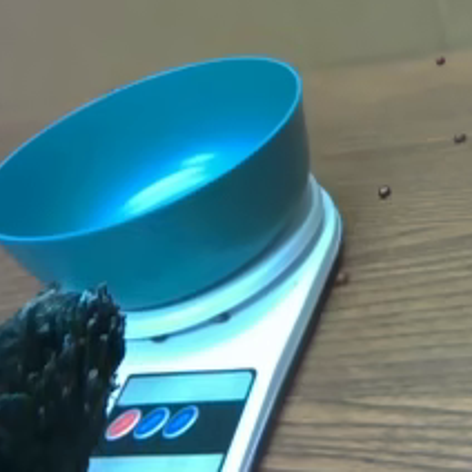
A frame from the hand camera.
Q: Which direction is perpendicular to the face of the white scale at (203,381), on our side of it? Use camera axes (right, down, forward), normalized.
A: (-0.38, -0.71, -0.59)
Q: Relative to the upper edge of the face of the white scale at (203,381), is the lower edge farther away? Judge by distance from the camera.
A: no
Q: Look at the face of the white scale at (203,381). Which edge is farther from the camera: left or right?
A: the left edge
